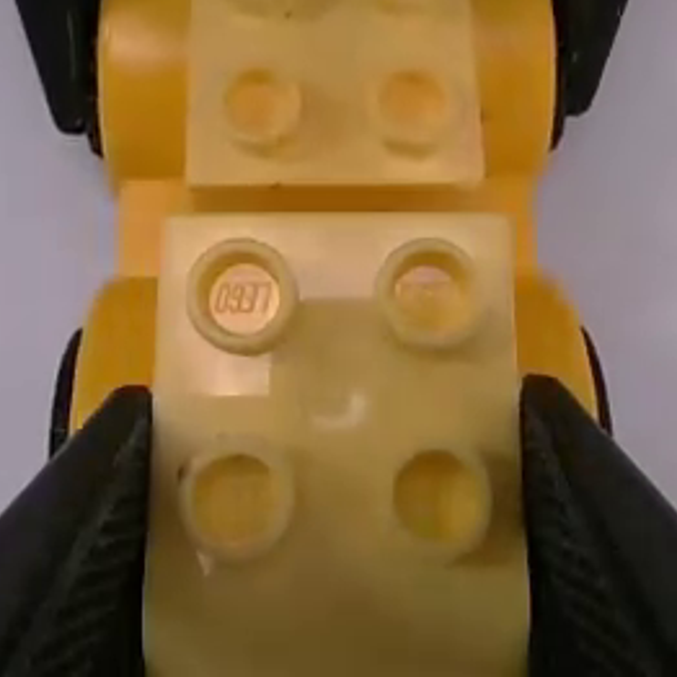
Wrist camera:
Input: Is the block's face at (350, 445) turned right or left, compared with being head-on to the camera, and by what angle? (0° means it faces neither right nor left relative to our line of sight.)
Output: Right by 1 deg.
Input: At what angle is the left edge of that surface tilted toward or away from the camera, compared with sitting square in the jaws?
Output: 0 deg.
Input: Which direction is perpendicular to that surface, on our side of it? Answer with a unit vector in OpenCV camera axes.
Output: [0.00, -0.09, -1.00]
